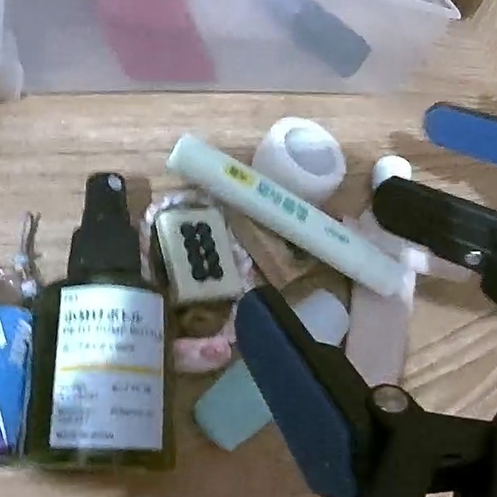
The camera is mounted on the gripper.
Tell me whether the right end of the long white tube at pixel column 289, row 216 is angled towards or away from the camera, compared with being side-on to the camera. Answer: away
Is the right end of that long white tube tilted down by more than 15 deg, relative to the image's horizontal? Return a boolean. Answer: true
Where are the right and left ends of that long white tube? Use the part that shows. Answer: column 402, row 288 and column 173, row 147
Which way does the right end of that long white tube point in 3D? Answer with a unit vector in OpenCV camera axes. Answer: (0.83, 0.49, 0.27)
